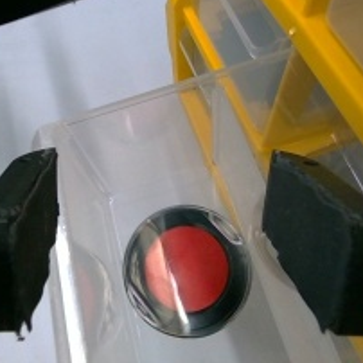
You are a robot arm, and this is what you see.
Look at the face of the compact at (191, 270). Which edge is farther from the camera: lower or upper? upper
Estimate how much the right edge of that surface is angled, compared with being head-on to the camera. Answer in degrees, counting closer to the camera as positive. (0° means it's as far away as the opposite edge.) 0
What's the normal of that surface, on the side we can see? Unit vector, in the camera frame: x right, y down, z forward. x=-0.03, y=-0.40, z=-0.92
